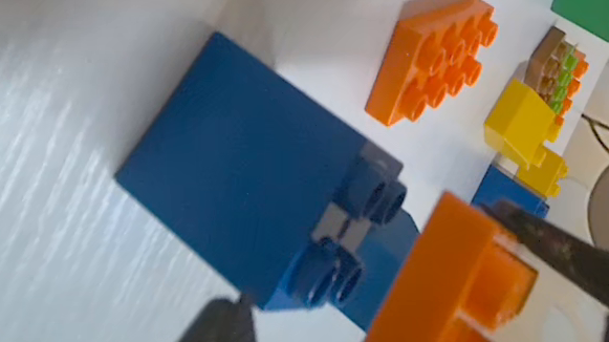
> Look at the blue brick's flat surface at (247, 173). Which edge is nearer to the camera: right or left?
The right edge.
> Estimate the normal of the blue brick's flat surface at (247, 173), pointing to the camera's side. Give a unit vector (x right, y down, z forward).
[-0.25, -0.11, -0.96]
